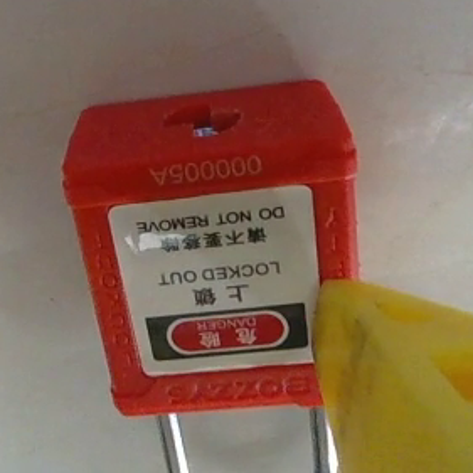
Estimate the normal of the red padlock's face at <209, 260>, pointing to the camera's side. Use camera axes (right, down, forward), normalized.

(0.07, 0.59, -0.81)

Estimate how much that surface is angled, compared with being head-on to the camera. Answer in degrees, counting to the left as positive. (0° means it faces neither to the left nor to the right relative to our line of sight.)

-2

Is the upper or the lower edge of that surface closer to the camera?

the upper edge

